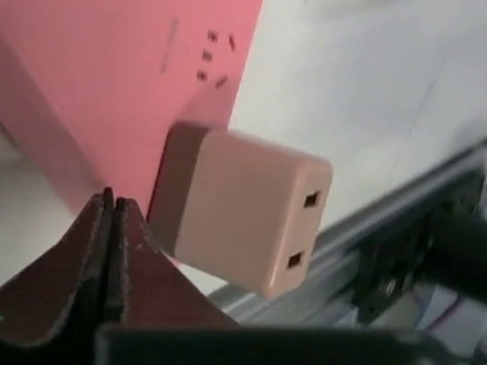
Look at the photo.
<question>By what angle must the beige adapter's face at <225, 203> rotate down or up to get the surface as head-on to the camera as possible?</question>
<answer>Turn it 3° up</answer>
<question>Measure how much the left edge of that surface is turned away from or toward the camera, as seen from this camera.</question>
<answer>26° away</answer>
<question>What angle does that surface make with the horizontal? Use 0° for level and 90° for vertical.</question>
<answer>80°</answer>
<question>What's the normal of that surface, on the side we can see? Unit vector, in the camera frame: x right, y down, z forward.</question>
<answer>[-0.42, 0.02, -0.91]</answer>
